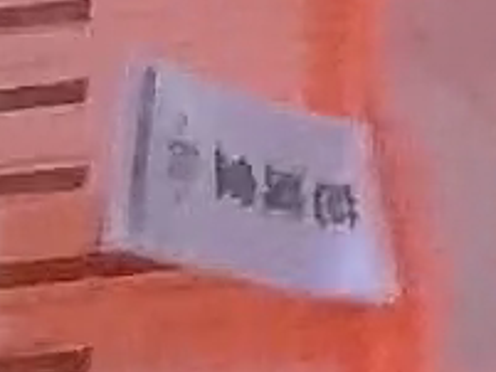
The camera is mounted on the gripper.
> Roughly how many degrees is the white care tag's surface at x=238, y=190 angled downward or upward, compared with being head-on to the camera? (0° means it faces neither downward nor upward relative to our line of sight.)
up by 29°
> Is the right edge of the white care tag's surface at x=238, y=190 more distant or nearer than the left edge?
more distant
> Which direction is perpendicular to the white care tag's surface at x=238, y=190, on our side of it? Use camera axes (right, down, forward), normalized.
x=0.42, y=-0.44, z=-0.79
